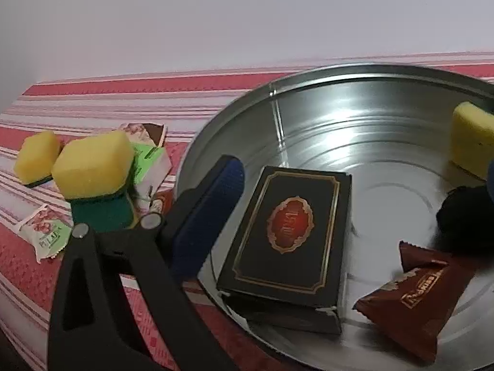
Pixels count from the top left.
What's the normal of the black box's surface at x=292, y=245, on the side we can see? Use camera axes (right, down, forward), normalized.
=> (-0.23, -0.67, -0.70)
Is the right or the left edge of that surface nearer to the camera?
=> Right.
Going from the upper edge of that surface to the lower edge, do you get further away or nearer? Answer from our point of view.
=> Nearer.
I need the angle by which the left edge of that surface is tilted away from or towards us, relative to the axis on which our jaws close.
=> 0°.
